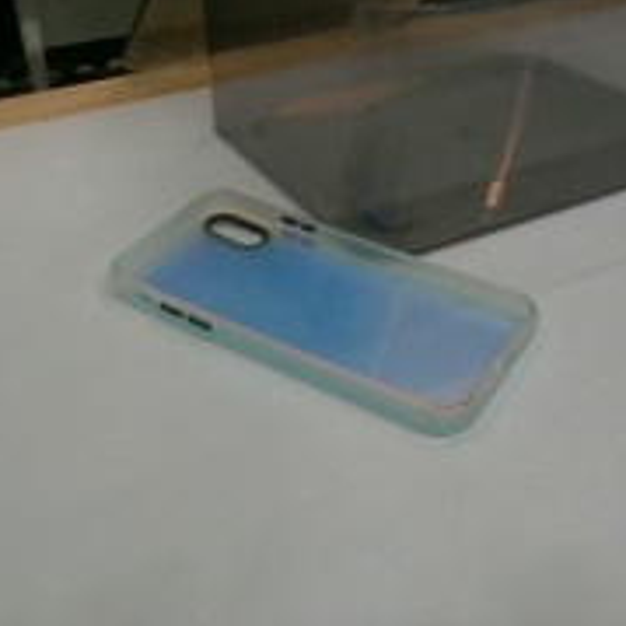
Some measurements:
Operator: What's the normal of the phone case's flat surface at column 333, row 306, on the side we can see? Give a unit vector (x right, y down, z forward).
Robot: x=0.04, y=-0.79, z=-0.61
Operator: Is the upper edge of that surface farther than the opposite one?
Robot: Yes.
